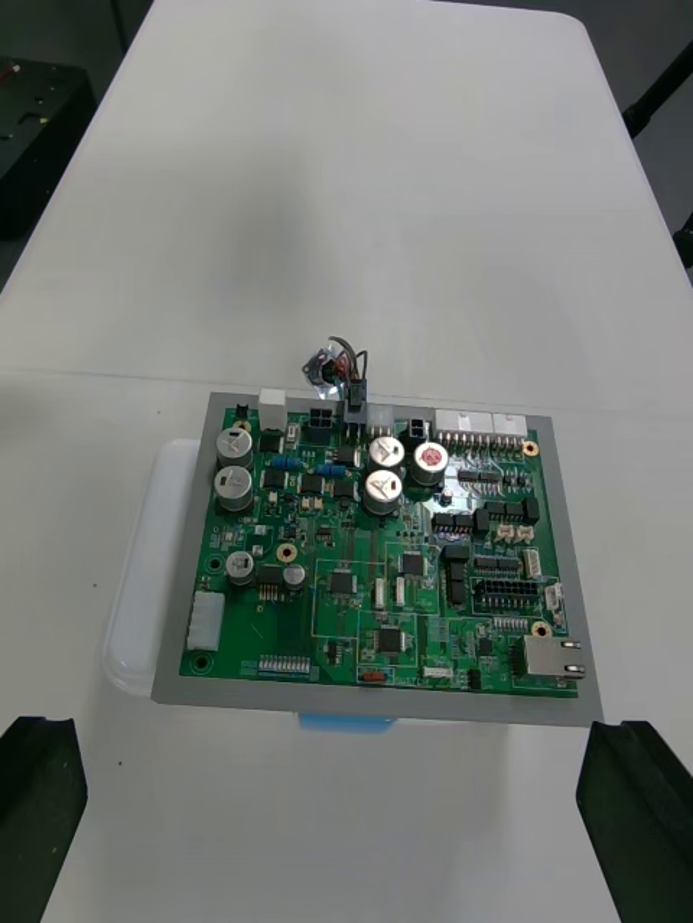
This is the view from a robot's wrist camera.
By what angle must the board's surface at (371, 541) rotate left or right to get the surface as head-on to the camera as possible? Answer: Turn it left by 7 degrees.
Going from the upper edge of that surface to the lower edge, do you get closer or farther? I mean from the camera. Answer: Closer.
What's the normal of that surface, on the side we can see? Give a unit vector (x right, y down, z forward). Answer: [0.07, -0.51, -0.86]
